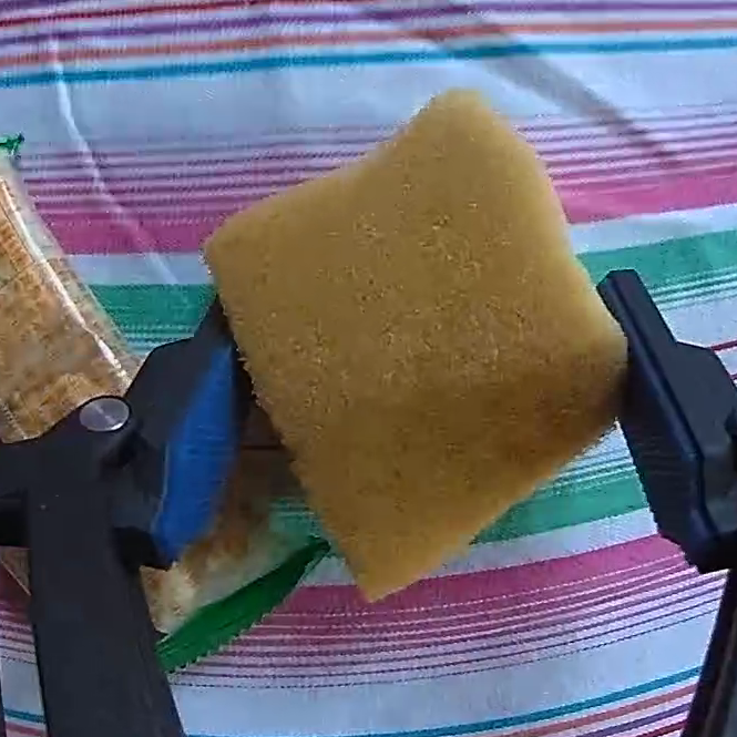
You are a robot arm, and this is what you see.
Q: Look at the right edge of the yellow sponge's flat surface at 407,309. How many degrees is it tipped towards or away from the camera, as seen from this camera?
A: towards by 3°
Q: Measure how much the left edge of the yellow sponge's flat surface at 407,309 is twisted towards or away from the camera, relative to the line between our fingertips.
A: away by 1°
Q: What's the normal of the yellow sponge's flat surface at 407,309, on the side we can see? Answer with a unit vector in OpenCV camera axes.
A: x=-0.10, y=0.00, z=-0.99
